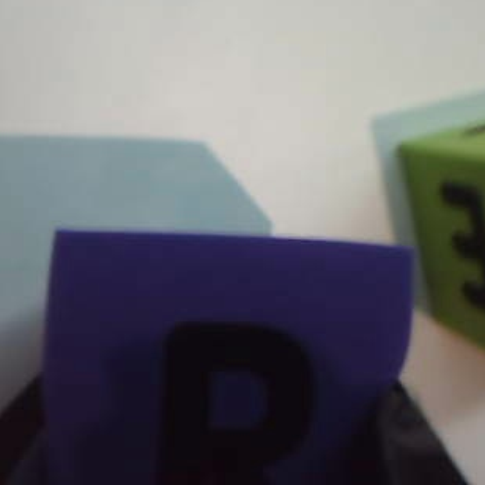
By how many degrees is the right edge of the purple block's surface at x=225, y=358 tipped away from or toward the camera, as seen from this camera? 0°.
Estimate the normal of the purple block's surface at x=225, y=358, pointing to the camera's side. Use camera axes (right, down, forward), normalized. x=0.02, y=-0.05, z=-1.00
